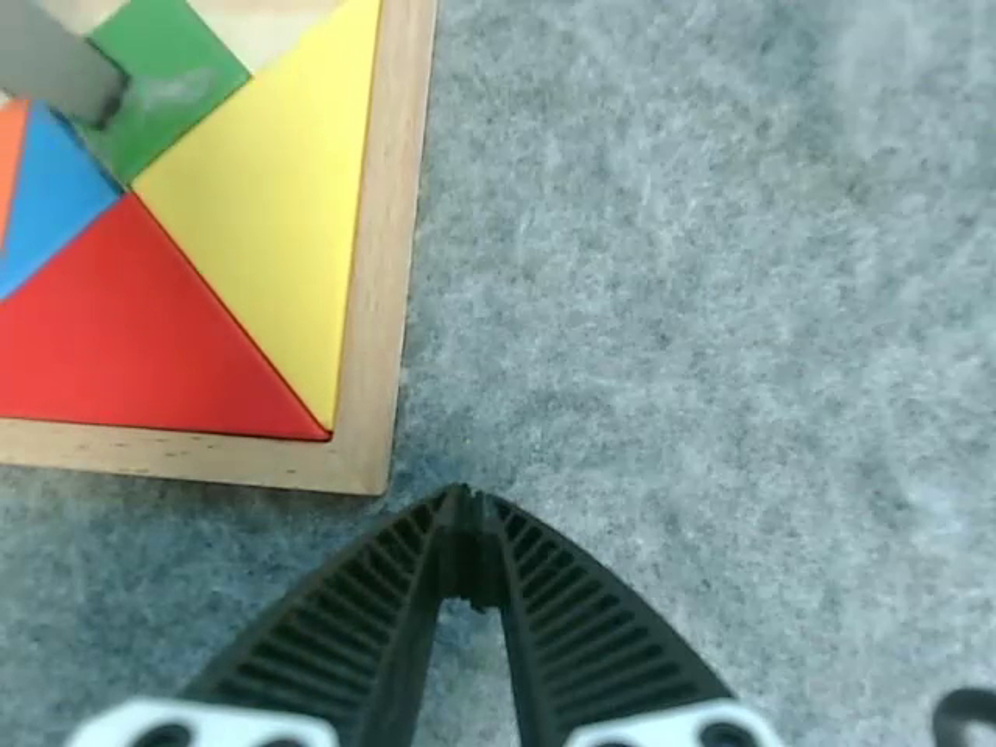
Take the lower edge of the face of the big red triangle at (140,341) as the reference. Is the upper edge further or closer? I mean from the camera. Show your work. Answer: Normal (right, down, forward): (-0.13, -0.14, -0.98)
Result: Further
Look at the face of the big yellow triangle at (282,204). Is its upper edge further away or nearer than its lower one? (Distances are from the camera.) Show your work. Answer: Normal (right, down, forward): (-0.10, -0.15, -0.98)
Result: Further away
